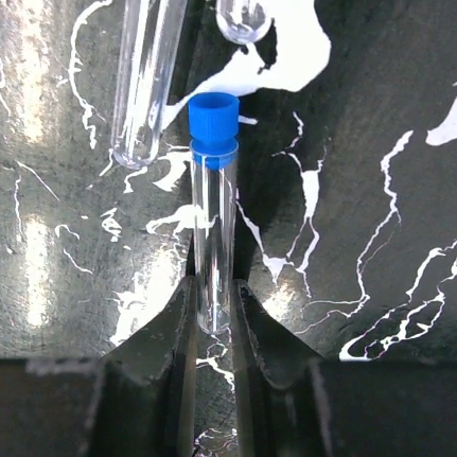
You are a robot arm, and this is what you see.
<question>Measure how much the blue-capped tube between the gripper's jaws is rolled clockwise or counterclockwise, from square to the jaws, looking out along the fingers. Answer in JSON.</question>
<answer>{"direction": "clockwise", "degrees": 2}</answer>
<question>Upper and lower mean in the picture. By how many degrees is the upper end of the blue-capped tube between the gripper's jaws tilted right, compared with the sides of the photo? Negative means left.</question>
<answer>1</answer>
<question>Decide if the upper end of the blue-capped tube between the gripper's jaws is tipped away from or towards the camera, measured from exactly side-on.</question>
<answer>Towards</answer>
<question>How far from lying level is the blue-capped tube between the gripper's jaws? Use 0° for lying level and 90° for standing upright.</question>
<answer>5 degrees</answer>
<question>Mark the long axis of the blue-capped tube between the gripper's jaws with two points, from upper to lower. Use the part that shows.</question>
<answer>(216, 93) and (212, 333)</answer>
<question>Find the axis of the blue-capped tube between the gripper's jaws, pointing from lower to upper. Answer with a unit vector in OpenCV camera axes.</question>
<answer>x=0.04, y=-0.74, z=-0.68</answer>
